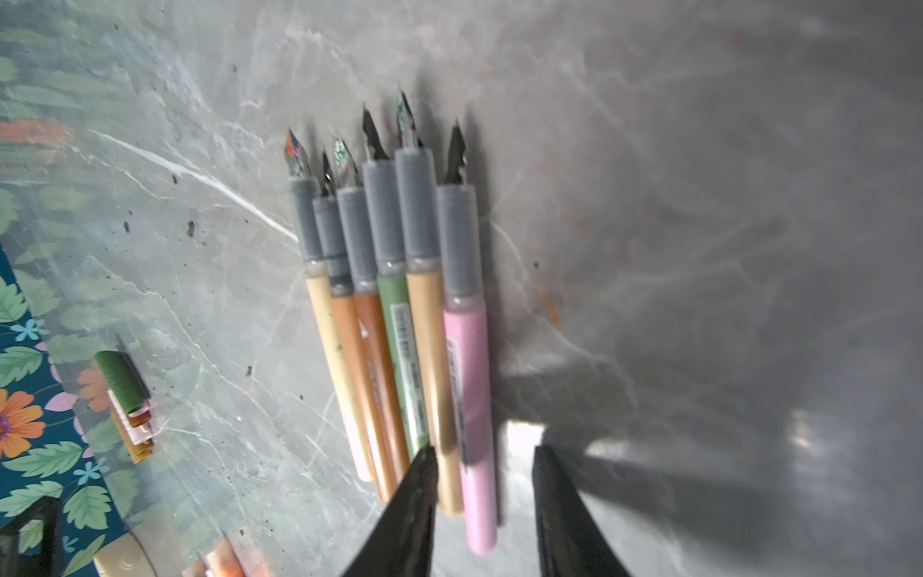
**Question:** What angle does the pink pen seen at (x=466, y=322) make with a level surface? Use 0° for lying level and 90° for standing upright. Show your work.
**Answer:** Ends: upper (x=450, y=122); lower (x=485, y=554)
Axis, lower to upper (right, down, forward): x=-0.08, y=-0.97, z=-0.24
Up: x=-0.53, y=0.26, z=-0.81
Result: 1 degree

